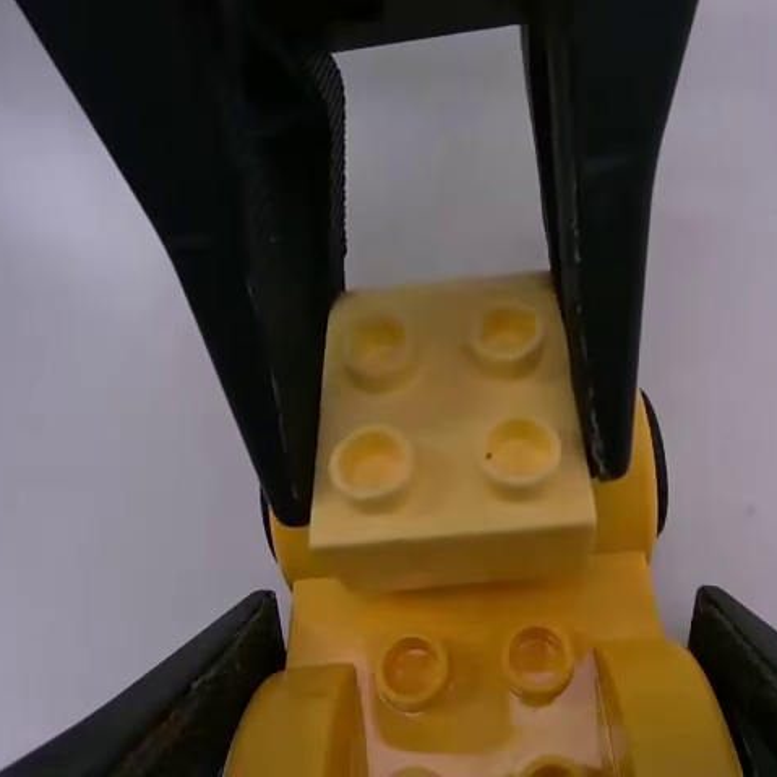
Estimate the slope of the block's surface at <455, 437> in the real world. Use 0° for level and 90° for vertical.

6 degrees

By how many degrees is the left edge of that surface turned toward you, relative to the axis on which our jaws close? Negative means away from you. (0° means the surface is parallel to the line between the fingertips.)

-3

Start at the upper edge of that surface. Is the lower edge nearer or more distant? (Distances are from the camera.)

nearer

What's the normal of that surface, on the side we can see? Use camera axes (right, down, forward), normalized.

(-0.19, -0.49, -0.85)

